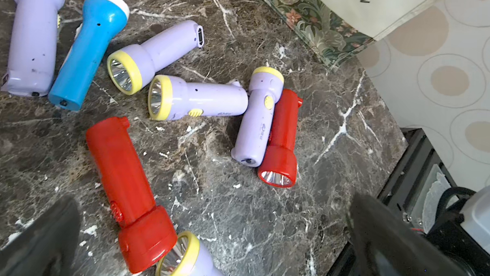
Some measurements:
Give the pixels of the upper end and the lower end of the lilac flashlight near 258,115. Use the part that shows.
271,67 and 244,164
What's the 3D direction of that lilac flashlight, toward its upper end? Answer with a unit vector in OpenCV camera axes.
(0.31, -0.89, 0.34)
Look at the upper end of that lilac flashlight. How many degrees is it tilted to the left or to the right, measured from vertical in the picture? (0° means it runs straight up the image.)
to the right by 16 degrees
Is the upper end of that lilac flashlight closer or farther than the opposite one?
farther
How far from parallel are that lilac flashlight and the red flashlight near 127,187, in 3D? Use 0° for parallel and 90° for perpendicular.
51 degrees
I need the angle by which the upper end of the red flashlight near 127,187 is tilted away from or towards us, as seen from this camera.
away from us by 3 degrees
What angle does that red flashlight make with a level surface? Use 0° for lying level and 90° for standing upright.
5 degrees
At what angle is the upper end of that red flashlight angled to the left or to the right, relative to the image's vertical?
to the left by 20 degrees
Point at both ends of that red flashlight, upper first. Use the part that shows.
103,120 and 155,263
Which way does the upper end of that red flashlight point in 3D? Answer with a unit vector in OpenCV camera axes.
(-0.48, -0.88, 0.00)
